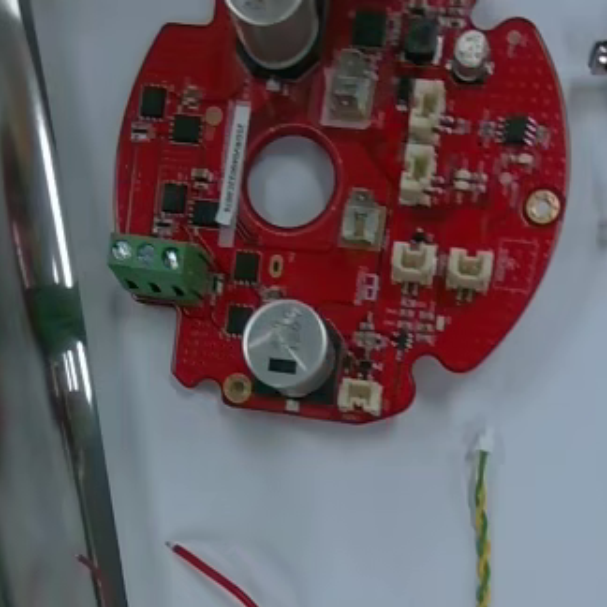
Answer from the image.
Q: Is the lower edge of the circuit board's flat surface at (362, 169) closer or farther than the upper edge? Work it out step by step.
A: Normal (right, down, forward): [-0.16, -0.23, -0.96]
Result: closer
